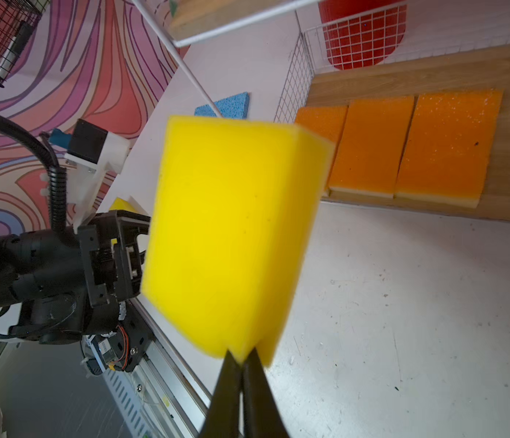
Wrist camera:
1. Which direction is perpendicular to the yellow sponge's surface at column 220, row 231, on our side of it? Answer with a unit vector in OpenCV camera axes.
[-0.49, 0.03, -0.87]
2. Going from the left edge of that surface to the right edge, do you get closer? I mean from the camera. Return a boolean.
true
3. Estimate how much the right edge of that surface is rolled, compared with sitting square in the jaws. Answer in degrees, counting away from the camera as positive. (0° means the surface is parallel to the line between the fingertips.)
-34
